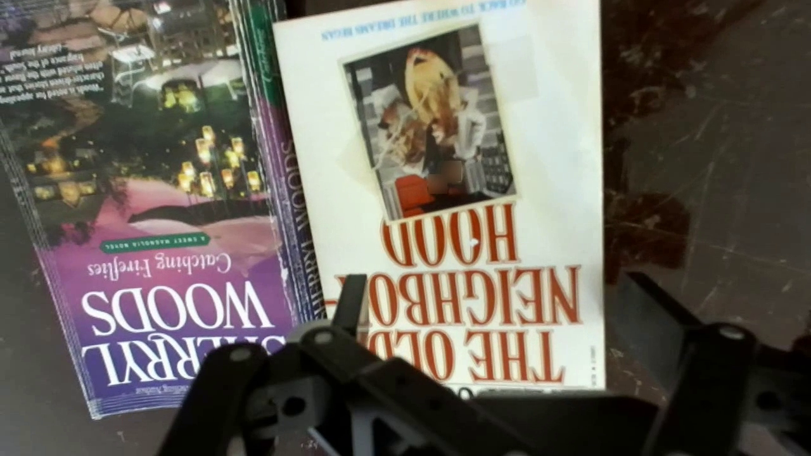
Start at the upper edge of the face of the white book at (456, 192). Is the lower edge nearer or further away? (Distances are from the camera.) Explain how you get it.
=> Normal (right, down, forward): [-0.19, 0.30, -0.93]
Result: Further away
